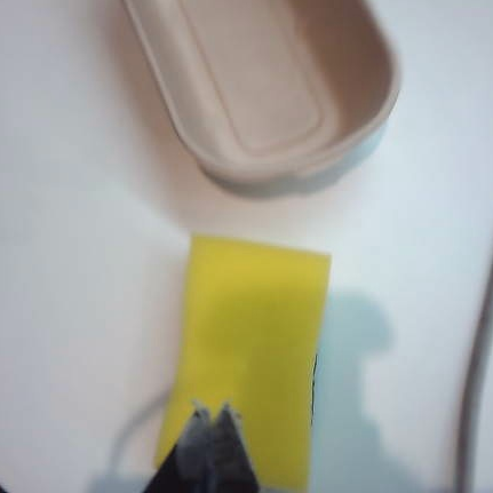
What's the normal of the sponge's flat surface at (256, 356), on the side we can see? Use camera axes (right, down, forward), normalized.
[-0.13, -0.22, -0.97]
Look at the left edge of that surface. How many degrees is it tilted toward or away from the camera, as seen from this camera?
away from the camera by 6°
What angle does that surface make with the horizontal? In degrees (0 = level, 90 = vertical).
4°
